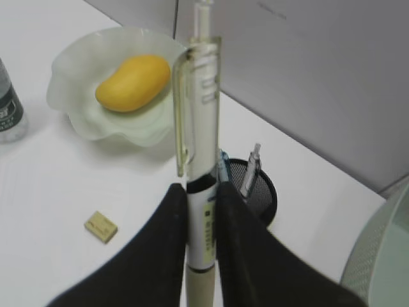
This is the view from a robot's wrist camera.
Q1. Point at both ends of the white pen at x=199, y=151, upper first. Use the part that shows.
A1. x=197, y=0 and x=201, y=306

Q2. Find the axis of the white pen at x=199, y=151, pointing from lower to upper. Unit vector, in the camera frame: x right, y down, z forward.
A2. [-0.01, -0.96, -0.29]

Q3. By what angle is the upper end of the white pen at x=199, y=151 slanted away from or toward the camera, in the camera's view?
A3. Toward by 21°

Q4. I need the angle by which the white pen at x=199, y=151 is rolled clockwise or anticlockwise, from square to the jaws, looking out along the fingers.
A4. Anticlockwise by 1°

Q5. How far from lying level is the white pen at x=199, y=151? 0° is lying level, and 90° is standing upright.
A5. 48°

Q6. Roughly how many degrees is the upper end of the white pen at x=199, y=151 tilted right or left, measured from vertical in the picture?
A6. Left by 1°

